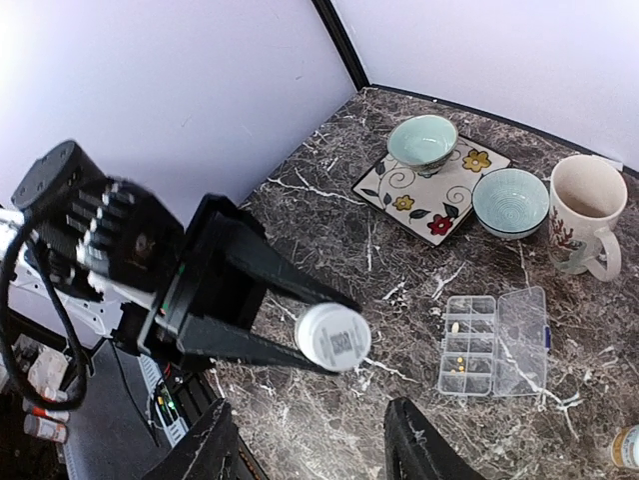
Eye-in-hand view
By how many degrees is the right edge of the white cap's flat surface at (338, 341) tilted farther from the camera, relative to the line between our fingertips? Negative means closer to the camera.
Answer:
9
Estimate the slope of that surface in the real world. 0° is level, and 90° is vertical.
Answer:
44 deg
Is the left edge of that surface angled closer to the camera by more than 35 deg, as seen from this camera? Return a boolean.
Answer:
false
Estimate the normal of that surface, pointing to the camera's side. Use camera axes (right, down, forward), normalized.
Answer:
x=0.17, y=-0.14, z=-0.97
